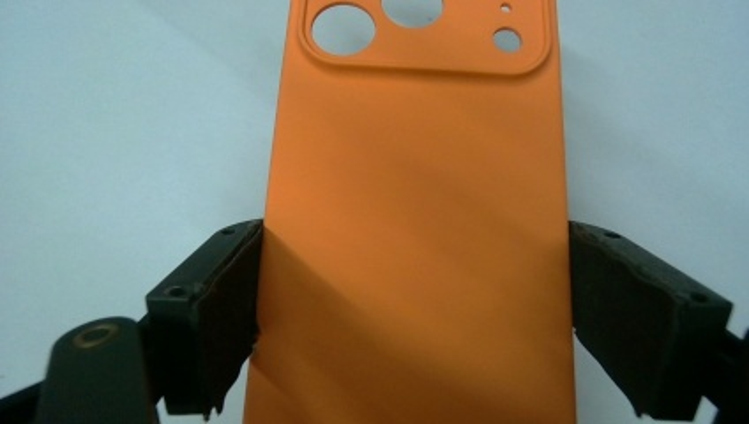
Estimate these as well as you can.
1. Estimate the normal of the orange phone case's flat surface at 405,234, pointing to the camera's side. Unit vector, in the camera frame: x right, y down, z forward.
x=-0.01, y=-0.17, z=-0.98
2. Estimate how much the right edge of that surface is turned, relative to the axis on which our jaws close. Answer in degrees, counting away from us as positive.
-1
